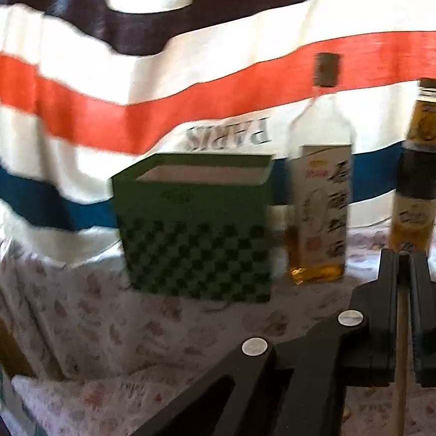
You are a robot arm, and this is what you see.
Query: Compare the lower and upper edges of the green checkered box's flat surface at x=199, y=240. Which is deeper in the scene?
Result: The lower edge.
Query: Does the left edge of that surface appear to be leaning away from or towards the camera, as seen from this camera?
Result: Away from the camera.
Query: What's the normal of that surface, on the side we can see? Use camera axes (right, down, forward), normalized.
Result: (-0.24, 0.39, -0.89)
